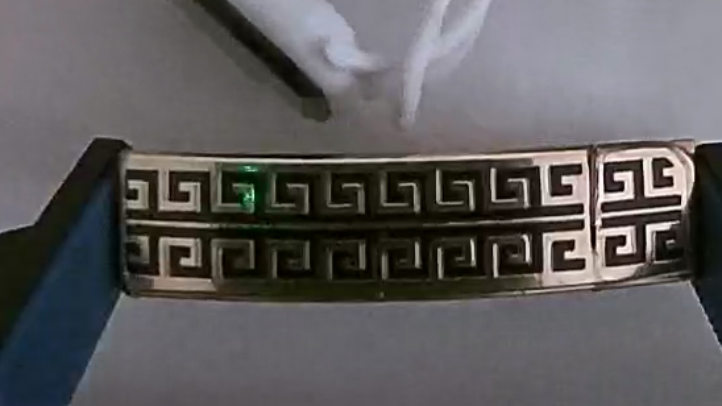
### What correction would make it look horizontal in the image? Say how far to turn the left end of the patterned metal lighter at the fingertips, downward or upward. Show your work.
Ends: left (118, 227); right (698, 209)
Result: Turn it up by 2°

